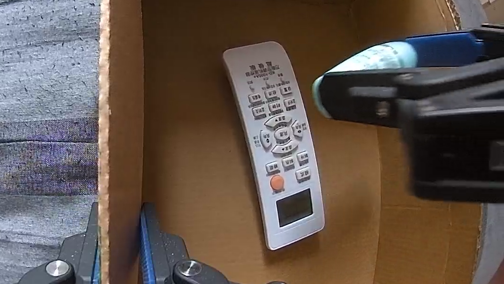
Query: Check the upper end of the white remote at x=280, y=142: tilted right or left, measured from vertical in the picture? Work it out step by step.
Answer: Ends: upper x=253, y=41; lower x=294, y=246
Result: Left
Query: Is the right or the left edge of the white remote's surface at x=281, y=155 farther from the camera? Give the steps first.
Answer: Normal (right, down, forward): [0.37, -0.04, -0.93]
Result: The right edge
